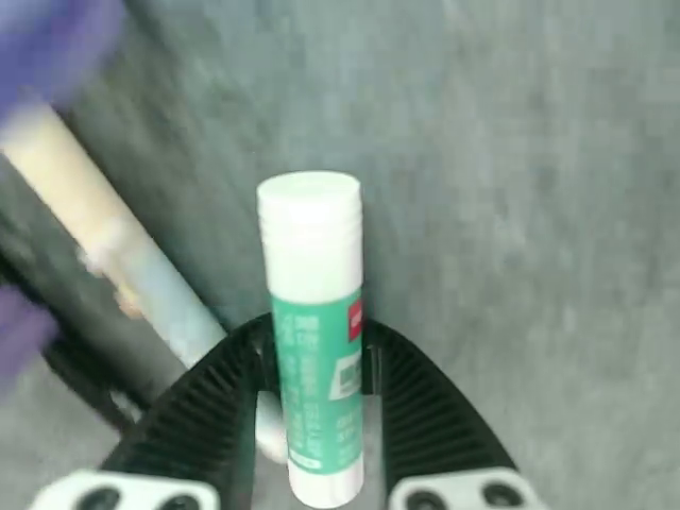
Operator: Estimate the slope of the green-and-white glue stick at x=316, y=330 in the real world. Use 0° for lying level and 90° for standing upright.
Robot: 3 degrees
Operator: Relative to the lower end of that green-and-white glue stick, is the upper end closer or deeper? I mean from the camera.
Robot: closer
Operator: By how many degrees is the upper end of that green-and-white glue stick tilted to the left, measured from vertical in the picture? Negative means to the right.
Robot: 3
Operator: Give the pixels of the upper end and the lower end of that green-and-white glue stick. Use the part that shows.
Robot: x=306, y=171 and x=326, y=508
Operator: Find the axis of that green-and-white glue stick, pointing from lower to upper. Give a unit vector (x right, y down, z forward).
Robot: x=-0.03, y=-0.89, z=-0.46
